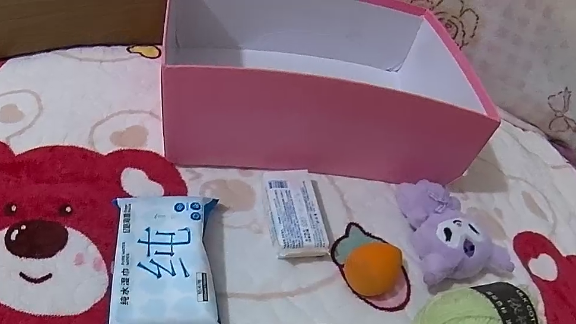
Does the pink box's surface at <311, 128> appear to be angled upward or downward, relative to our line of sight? Down
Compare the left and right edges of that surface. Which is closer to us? Left
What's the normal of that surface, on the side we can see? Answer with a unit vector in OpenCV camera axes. (0.11, 0.74, -0.66)
